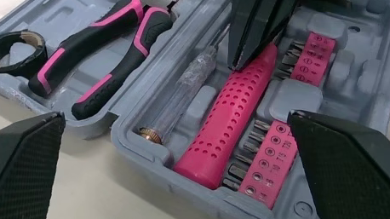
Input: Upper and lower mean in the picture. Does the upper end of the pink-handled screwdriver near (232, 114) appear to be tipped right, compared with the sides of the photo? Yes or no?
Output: Yes.
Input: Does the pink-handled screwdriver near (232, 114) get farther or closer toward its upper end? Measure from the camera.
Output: Farther.
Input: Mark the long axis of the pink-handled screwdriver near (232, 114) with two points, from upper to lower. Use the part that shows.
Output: (273, 44) and (192, 182)
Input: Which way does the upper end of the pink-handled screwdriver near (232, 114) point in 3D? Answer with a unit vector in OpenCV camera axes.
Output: x=0.48, y=-0.71, z=0.51
